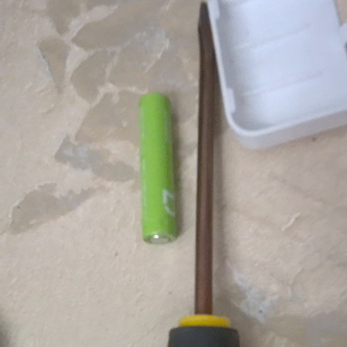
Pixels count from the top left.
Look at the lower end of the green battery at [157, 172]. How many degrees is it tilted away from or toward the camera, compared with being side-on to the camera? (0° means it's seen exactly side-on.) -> toward by 27°
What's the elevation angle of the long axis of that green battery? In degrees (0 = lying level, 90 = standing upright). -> 1°
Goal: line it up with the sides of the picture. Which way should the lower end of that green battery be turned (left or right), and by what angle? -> turn it left by 2°
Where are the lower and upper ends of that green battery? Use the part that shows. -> [159, 243] and [154, 93]
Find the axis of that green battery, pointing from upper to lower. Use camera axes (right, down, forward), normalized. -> (0.03, 0.90, -0.43)
